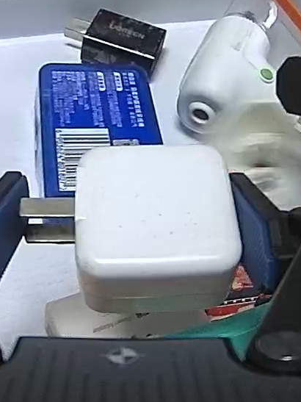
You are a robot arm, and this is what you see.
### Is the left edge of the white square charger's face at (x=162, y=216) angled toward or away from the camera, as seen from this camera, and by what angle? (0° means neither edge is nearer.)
toward the camera by 1°

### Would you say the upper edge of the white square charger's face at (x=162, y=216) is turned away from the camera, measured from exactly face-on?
yes

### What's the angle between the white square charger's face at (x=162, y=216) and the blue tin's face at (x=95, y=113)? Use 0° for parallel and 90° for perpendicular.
10°

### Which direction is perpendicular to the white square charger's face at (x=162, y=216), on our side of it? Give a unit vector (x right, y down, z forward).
[0.00, -0.58, -0.81]

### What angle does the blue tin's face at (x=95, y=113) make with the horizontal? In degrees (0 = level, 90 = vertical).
3°

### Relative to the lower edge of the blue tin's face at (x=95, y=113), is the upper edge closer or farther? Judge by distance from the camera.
farther

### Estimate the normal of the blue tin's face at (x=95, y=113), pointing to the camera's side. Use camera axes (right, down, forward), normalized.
[0.14, -0.50, -0.86]

